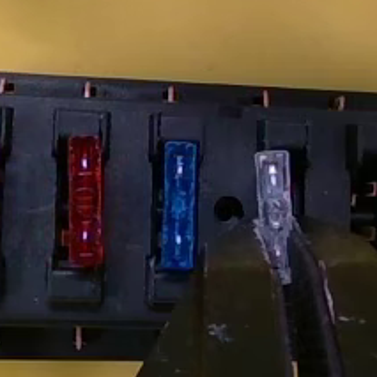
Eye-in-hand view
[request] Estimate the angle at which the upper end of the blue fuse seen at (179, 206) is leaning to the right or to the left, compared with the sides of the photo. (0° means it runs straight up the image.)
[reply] 3° right
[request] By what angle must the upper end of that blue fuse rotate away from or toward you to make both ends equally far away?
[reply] turn it 3° toward me
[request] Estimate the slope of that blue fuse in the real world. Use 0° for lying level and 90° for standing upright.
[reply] 2°
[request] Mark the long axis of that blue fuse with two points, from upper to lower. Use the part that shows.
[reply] (182, 140) and (176, 272)
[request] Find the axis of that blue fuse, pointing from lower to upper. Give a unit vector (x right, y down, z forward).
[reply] (0.04, -1.00, 0.08)
